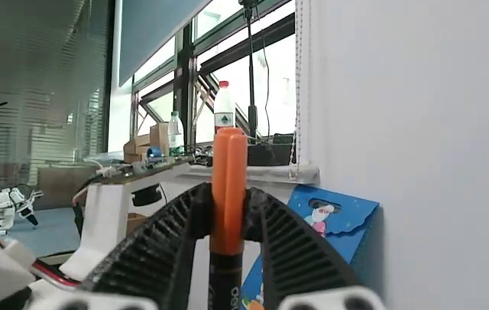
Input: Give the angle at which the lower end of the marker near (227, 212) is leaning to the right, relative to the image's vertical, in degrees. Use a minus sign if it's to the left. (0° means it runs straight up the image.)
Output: -2
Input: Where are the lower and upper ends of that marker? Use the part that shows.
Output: (224, 309) and (230, 127)
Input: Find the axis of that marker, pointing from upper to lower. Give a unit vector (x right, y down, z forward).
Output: [-0.03, 1.00, 0.05]
